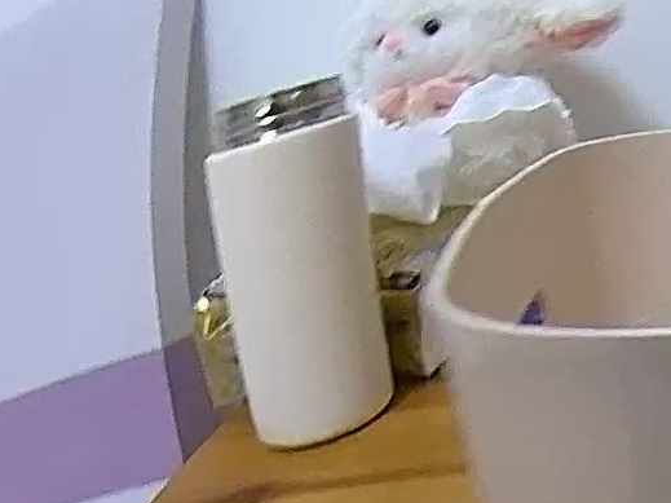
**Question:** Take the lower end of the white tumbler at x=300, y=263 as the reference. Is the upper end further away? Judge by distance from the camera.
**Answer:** no

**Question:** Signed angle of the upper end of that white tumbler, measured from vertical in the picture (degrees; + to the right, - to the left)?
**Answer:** -7

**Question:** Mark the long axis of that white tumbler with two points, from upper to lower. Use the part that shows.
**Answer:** x=286, y=88 and x=327, y=438

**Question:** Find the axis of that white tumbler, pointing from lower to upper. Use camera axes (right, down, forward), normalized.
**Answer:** [-0.18, -0.96, -0.22]

